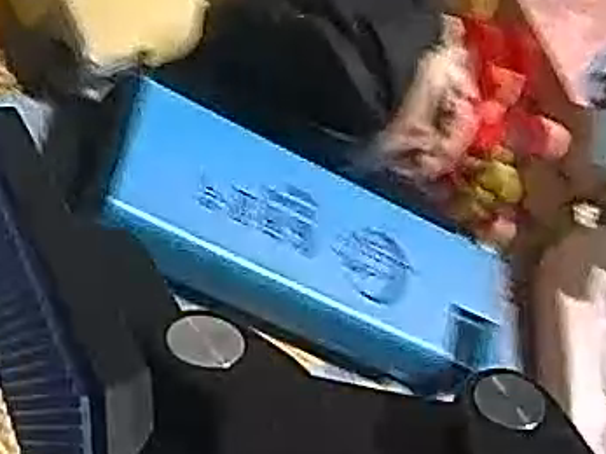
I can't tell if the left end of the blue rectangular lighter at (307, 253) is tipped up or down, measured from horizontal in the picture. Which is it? up
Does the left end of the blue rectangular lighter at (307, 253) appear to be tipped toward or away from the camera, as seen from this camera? toward
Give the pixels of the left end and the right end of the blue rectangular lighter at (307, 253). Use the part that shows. (97, 141) and (515, 360)
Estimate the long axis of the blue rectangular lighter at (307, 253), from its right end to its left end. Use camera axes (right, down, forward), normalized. (-0.77, -0.42, -0.48)
